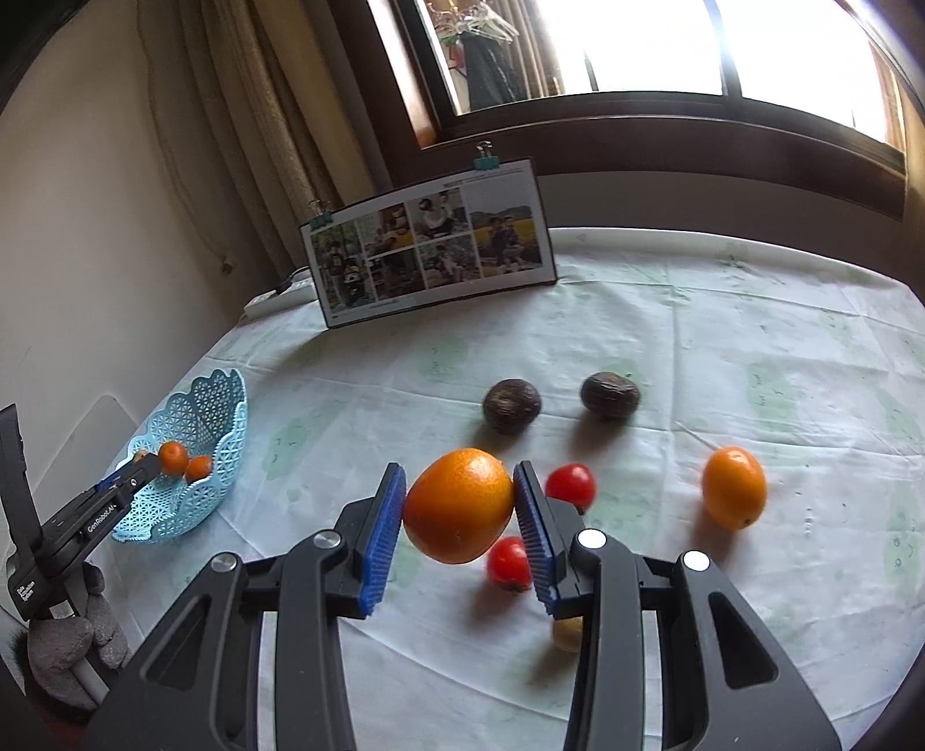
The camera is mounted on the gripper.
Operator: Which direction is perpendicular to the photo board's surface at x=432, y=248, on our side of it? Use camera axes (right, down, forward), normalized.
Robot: [-0.16, 0.39, -0.91]
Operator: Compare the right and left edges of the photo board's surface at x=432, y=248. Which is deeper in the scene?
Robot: the left edge
